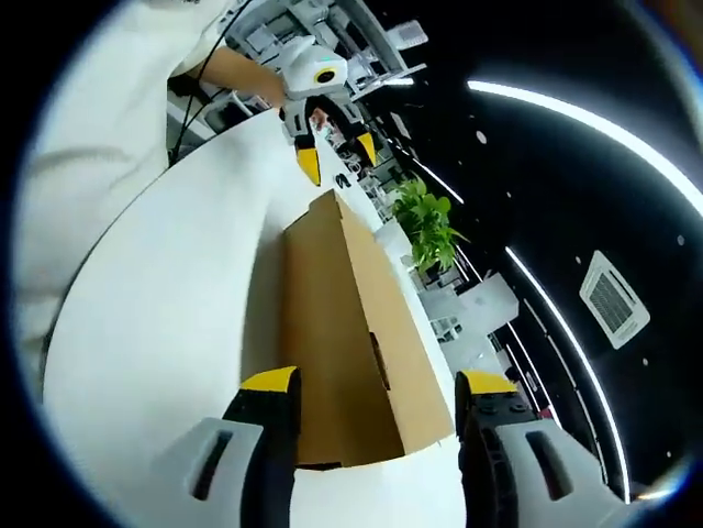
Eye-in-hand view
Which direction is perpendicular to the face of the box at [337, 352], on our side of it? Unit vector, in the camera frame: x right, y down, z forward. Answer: x=-0.58, y=-0.52, z=-0.63
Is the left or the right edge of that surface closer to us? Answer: the right edge
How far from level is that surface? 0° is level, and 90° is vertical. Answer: 88 degrees
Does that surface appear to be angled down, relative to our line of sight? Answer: no
